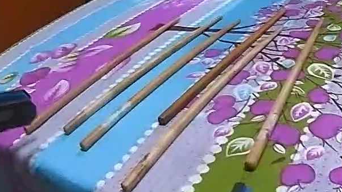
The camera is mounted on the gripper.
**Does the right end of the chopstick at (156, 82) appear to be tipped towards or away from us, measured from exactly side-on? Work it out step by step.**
Ends: right (237, 20); left (81, 149)
Axis, left to right (right, down, forward): x=0.59, y=-0.52, z=0.63
Result: Away

